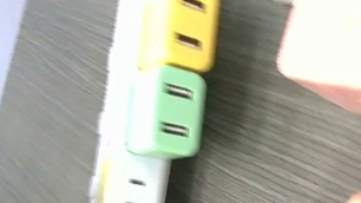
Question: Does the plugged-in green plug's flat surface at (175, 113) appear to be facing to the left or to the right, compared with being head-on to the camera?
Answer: to the right

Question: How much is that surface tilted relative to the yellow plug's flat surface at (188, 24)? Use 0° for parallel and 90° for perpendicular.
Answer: 4 deg

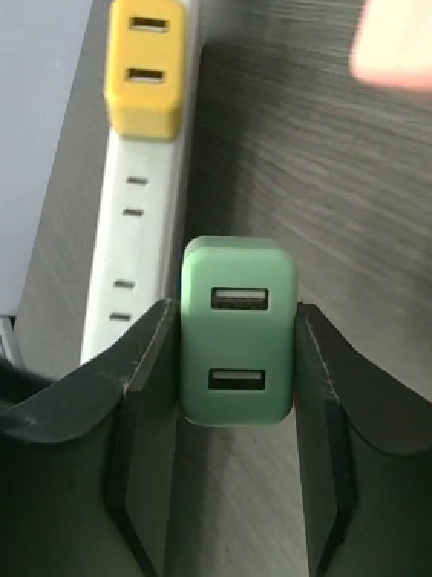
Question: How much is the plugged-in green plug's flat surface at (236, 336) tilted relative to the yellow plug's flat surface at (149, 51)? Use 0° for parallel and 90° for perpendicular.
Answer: 8 deg

